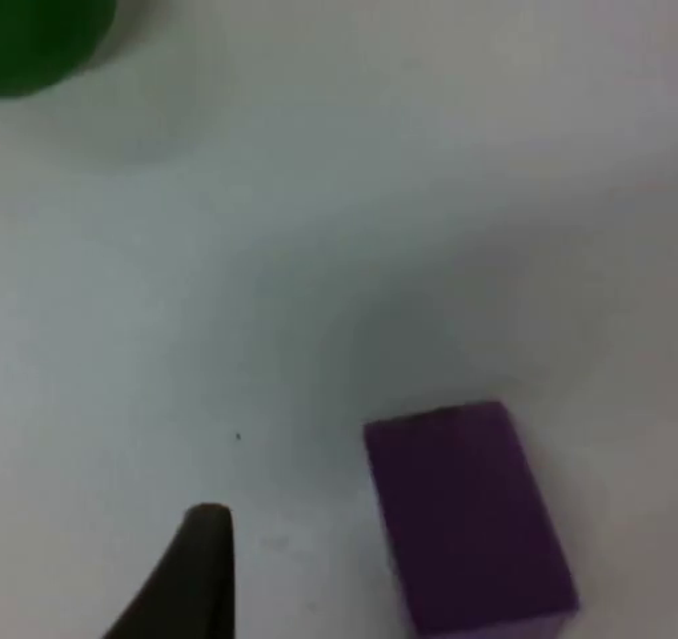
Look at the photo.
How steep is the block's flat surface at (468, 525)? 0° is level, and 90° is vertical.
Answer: 49 degrees
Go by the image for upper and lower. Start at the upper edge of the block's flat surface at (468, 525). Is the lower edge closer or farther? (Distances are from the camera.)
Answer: closer
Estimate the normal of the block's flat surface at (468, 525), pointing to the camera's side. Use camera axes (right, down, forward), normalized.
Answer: (-0.06, -0.61, -0.79)
